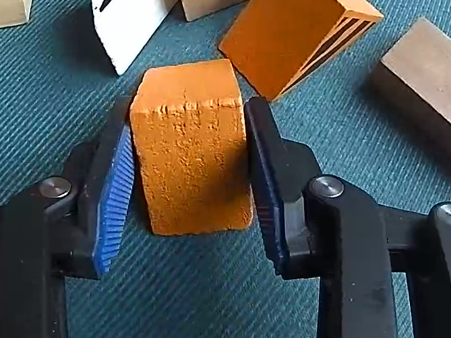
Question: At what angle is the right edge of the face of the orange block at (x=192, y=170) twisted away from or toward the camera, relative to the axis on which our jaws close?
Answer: 0°

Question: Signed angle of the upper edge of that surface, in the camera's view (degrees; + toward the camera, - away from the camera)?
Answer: 28

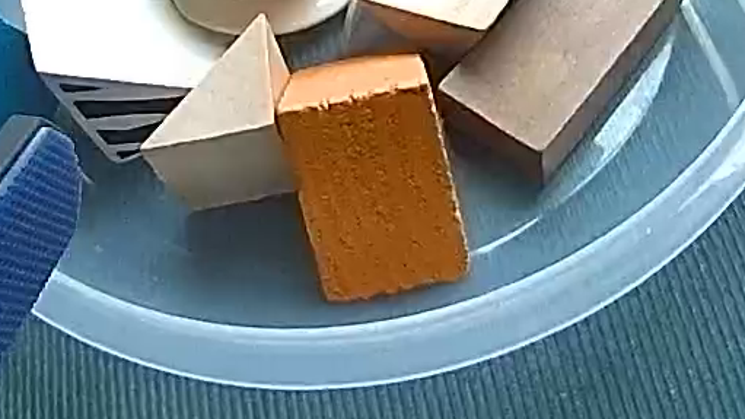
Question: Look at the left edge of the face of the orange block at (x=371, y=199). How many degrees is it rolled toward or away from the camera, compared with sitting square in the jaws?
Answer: toward by 5°

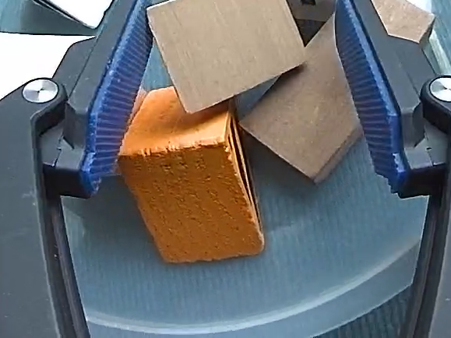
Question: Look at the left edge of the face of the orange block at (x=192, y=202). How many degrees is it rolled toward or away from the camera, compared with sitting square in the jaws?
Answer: away by 2°

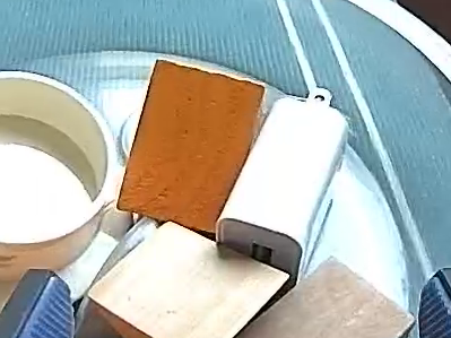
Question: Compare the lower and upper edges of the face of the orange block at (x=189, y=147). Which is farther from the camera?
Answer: upper

